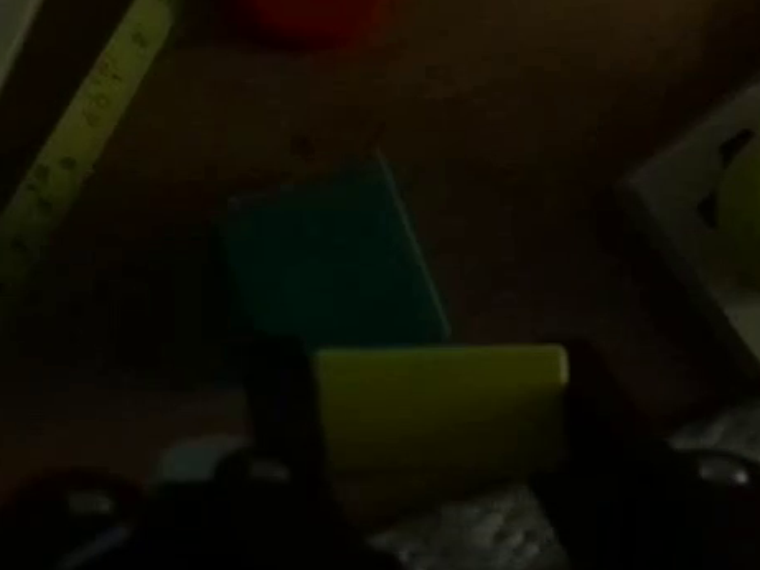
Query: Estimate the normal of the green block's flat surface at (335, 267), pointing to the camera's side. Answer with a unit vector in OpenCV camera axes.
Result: x=0.22, y=-0.03, z=-0.97
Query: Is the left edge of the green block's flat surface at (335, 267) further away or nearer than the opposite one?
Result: Nearer.
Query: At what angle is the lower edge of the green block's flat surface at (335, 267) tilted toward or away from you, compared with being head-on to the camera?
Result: 2 degrees toward.
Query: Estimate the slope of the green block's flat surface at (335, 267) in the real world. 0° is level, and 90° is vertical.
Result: 2 degrees.
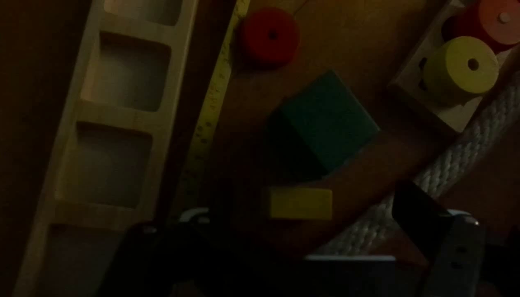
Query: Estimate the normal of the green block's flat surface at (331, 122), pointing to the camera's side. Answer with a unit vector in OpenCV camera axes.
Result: x=0.16, y=-0.18, z=-0.97
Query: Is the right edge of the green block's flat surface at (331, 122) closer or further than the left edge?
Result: Further.
